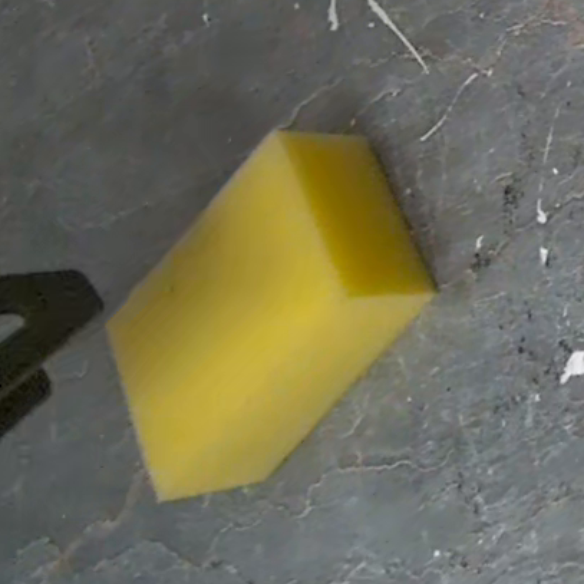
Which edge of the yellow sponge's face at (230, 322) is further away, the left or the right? The left edge
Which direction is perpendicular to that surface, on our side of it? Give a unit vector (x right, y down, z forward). x=-0.85, y=-0.02, z=-0.53
